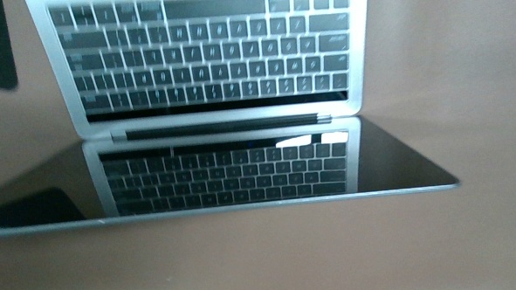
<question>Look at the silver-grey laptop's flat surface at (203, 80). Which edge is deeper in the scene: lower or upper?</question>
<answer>Lower</answer>
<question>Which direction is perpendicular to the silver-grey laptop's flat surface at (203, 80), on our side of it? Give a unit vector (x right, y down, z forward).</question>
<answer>(0.05, 0.31, -0.95)</answer>
